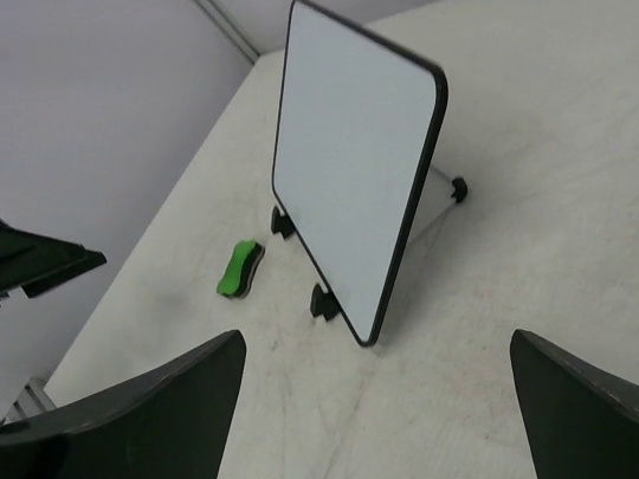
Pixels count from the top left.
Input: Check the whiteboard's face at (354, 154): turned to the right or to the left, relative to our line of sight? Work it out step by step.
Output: Normal (right, down, forward): x=-0.93, y=0.04, z=-0.36
Result: left
